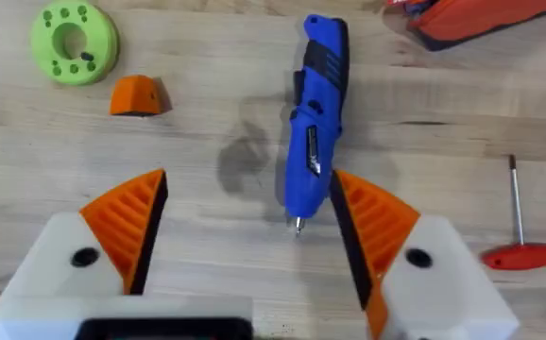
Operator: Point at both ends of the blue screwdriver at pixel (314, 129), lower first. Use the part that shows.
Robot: (297, 234) and (333, 16)
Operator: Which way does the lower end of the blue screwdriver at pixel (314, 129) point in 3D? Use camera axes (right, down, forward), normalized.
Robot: [-0.15, 0.98, 0.09]
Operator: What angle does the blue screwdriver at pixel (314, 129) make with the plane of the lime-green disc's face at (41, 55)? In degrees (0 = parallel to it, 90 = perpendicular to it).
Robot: 3 deg
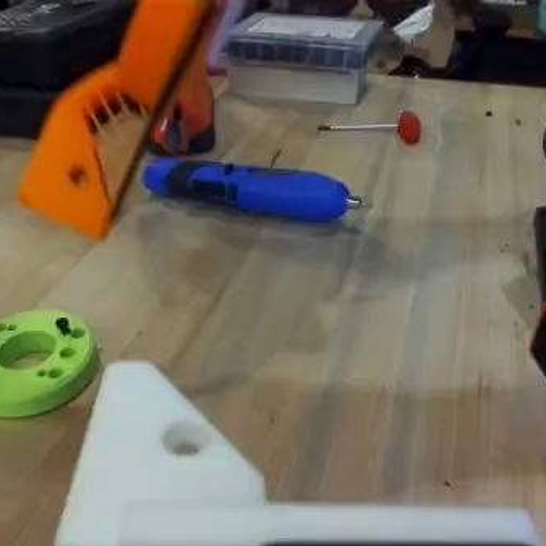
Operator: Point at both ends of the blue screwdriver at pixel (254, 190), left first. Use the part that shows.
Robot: (143, 172) and (363, 207)
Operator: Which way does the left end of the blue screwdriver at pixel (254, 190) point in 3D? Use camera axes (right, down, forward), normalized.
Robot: [-0.94, -0.19, 0.30]
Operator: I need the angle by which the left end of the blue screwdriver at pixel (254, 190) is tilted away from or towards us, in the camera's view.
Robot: Away by 21 deg
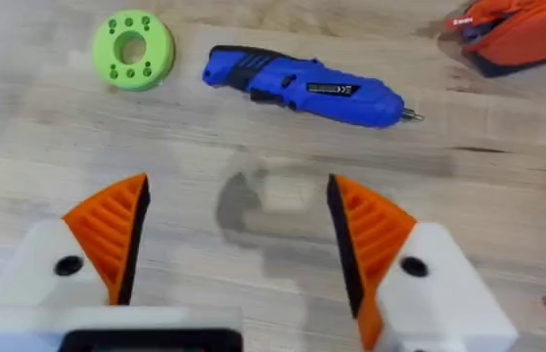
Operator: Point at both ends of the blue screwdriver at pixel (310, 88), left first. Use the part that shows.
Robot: (206, 58) and (422, 120)
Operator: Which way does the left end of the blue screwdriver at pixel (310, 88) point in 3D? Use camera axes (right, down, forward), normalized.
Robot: [-0.95, -0.31, 0.04]
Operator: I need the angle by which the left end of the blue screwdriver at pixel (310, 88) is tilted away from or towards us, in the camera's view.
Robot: Away by 1 deg
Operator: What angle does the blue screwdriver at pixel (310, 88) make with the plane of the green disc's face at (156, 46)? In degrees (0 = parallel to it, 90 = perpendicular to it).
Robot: 1 deg
